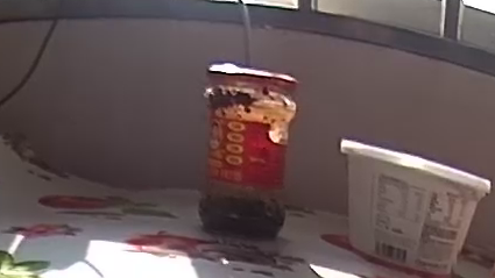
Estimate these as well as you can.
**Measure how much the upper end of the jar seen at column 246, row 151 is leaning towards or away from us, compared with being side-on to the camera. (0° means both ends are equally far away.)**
6° towards us.

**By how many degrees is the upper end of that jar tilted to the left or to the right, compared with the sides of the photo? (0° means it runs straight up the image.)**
4° to the right.

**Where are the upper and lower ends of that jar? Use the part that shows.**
column 251, row 66 and column 239, row 237

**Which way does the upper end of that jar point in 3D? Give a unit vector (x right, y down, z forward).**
x=0.10, y=-0.99, z=-0.08

